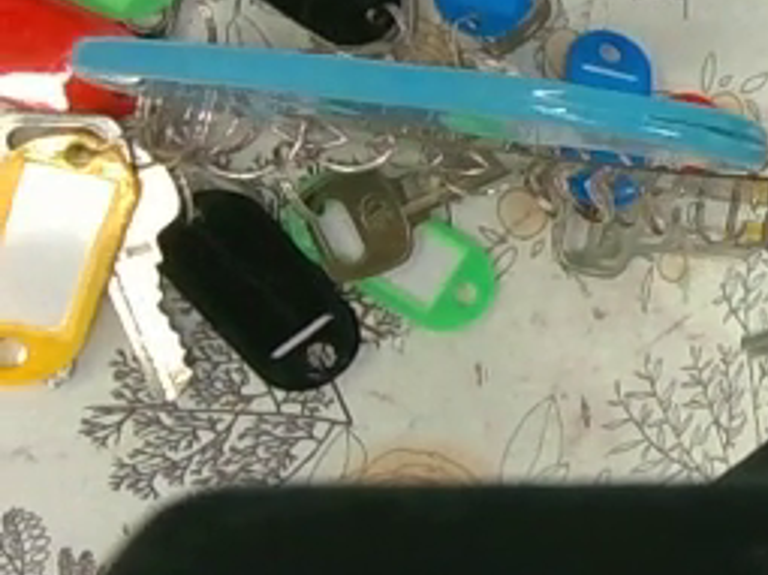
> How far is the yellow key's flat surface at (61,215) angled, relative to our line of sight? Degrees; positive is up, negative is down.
-8
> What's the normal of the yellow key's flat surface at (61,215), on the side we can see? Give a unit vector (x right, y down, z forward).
x=0.07, y=0.20, z=-0.98
